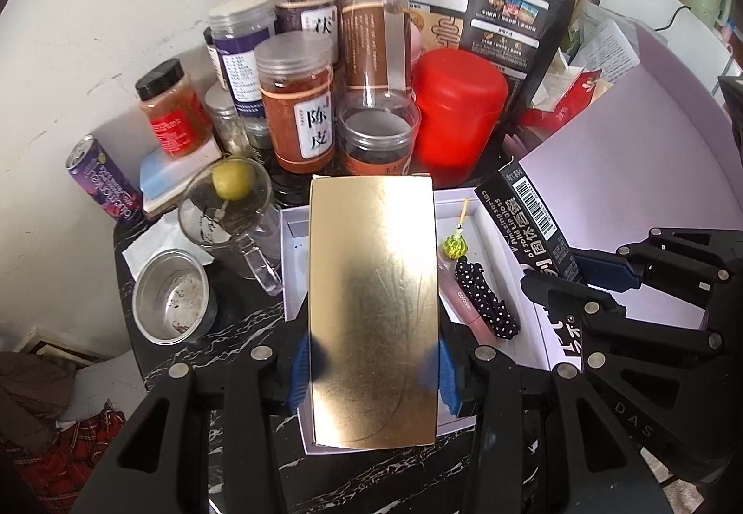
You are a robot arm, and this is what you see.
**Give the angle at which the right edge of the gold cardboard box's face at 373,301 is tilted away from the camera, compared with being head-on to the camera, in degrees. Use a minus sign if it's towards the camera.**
2

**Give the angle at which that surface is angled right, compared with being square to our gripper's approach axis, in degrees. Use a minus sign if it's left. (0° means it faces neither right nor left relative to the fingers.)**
1

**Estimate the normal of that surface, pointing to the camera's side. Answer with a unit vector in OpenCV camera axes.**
(0.03, -0.09, -1.00)

